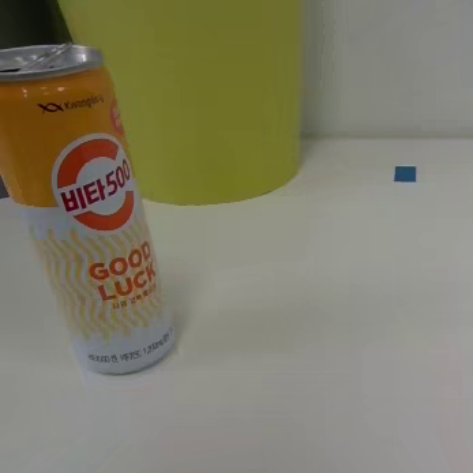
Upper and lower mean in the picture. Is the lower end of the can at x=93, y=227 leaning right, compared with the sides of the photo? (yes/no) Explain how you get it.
Ends: lower x=135, y=370; upper x=40, y=45
Result: Yes.
